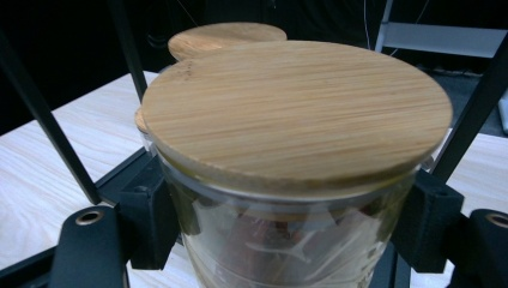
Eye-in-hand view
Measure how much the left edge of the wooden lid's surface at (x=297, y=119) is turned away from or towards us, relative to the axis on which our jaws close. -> Away by 1 deg
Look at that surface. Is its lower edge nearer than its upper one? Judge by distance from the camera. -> Yes
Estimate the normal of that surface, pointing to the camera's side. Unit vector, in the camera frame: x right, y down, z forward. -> (-0.01, -0.76, -0.65)
